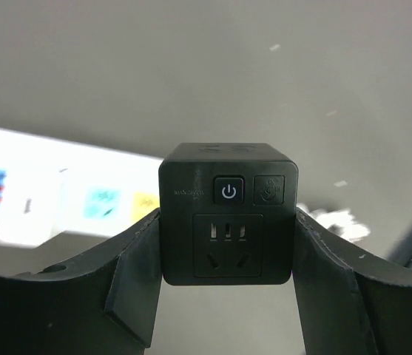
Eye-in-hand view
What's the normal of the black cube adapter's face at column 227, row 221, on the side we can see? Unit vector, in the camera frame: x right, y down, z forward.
(-0.03, 0.14, -0.99)
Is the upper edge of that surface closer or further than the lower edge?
closer
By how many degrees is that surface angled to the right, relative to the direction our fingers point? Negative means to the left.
4
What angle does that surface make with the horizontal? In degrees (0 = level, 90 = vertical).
15°
